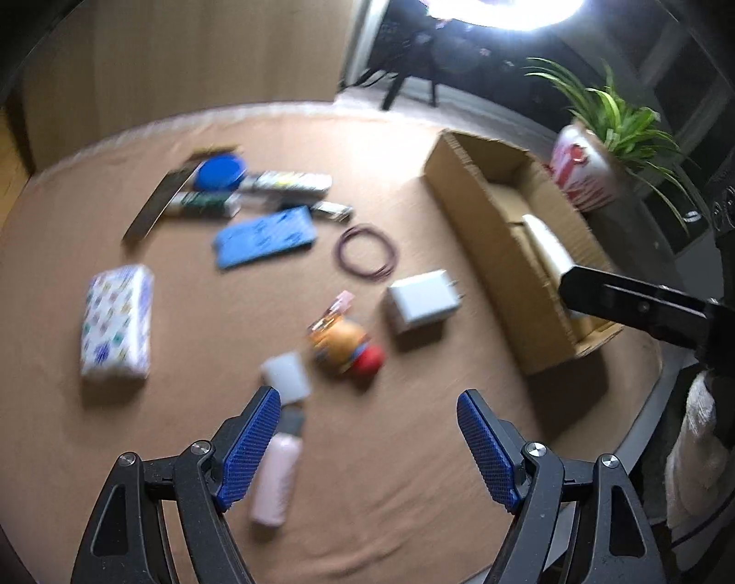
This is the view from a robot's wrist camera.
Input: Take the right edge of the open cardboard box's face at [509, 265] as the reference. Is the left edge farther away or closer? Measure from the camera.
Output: Farther away
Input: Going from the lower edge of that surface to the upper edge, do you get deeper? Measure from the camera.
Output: No
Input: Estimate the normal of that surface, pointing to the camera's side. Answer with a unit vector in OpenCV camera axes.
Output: x=-0.93, y=0.20, z=-0.30
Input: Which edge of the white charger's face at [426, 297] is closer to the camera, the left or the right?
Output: The left edge
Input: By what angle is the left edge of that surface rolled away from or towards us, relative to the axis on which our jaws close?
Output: 12° towards us
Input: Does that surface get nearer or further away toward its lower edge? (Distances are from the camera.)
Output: Nearer
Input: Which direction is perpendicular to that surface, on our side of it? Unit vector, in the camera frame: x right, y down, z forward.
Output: x=0.22, y=-0.47, z=-0.86
